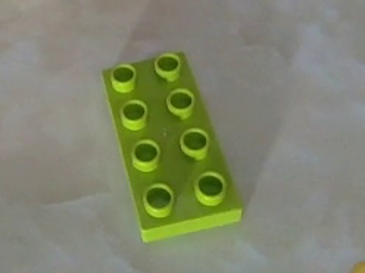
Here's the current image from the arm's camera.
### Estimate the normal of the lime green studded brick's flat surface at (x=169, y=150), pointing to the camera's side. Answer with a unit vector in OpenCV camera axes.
(0.01, -0.49, -0.87)

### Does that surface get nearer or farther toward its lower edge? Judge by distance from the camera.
Nearer.

